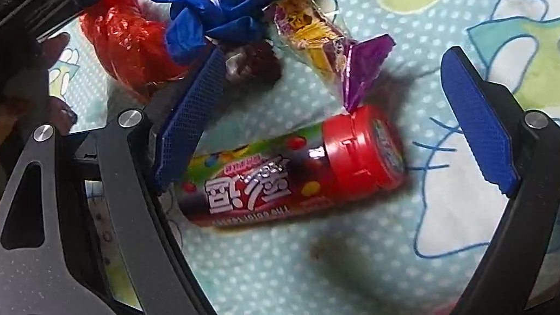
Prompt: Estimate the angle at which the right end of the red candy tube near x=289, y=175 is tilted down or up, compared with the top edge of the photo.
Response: Up by 17°

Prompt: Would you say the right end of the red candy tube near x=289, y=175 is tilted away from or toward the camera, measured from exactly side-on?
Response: Toward

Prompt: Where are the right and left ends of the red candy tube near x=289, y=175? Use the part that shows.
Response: x=396, y=135 and x=177, y=201

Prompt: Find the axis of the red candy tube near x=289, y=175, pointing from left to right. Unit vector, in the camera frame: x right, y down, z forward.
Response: [0.85, -0.31, -0.42]

